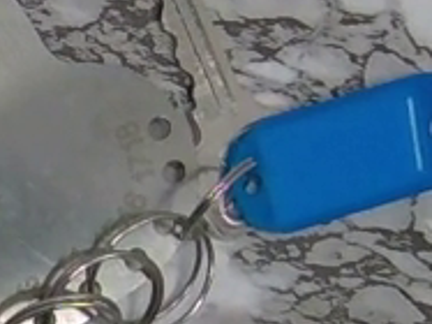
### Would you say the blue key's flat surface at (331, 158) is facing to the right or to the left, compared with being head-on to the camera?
right

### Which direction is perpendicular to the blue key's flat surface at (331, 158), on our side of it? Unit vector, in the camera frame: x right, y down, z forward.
[0.53, -0.05, -0.85]

